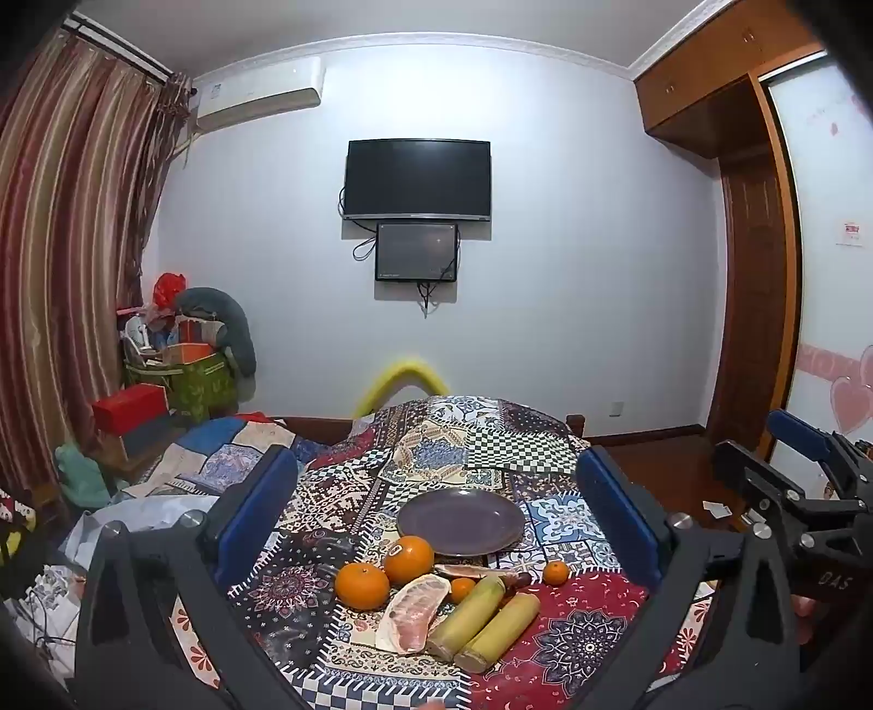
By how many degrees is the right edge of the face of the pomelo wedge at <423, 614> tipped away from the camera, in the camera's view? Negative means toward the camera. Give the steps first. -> Normal (right, down, forward): (0.06, -0.96, -0.27)
Result: 3
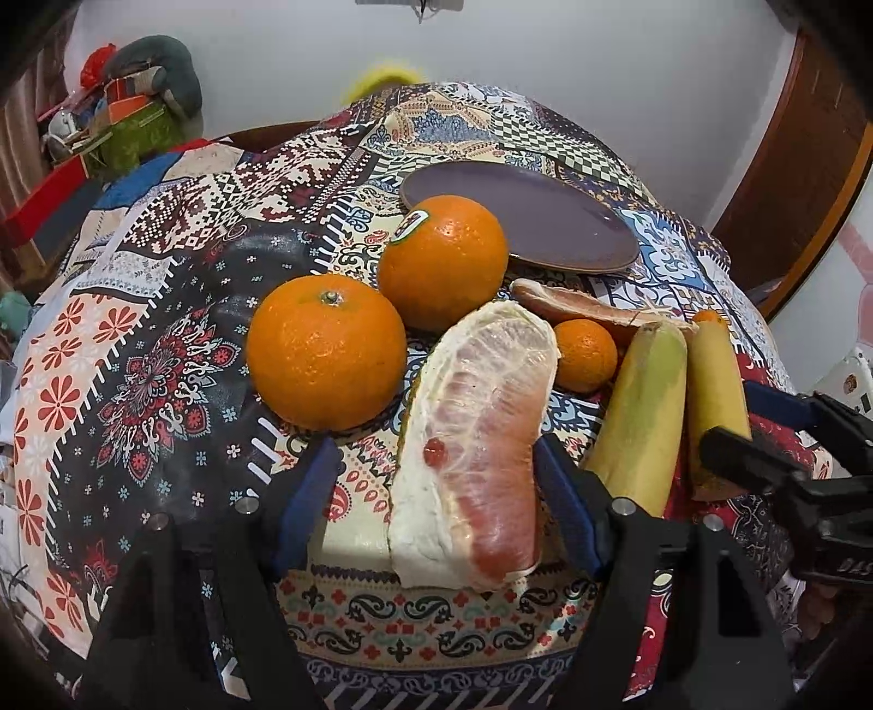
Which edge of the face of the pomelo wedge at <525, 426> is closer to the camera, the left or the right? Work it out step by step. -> Normal (right, down, forward): (0.12, -0.51, -0.85)
Result: the left edge
